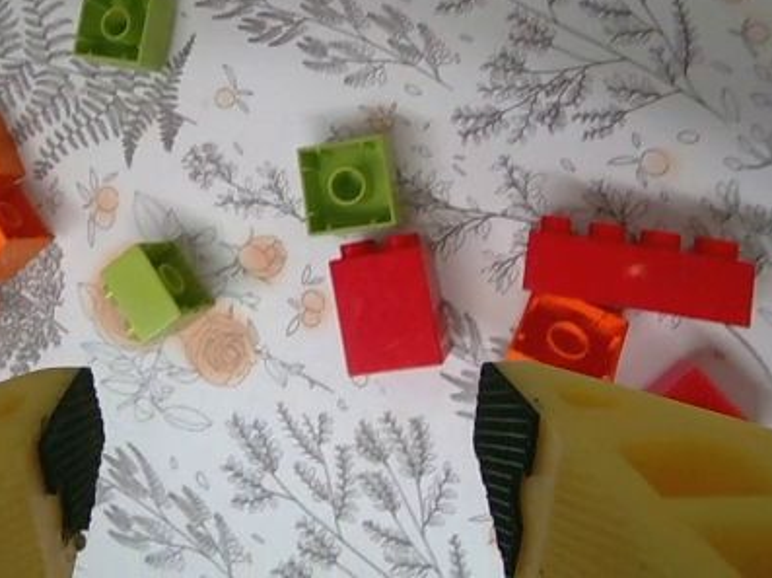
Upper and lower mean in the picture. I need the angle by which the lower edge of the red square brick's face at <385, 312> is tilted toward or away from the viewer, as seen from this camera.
Away from the viewer by 8°
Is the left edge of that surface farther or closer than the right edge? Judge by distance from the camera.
Farther
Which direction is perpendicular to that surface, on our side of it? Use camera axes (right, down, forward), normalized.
x=-0.18, y=0.11, z=-0.98
